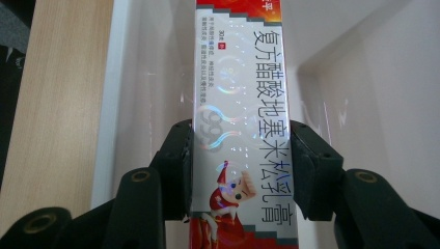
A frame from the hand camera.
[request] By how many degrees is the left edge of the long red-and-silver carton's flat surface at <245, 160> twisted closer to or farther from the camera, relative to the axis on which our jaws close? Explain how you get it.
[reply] Normal (right, down, forward): [-0.02, -0.26, -0.97]
Line between the fingertips: [1.00, 0.01, 0.01]
Result: 1° farther.
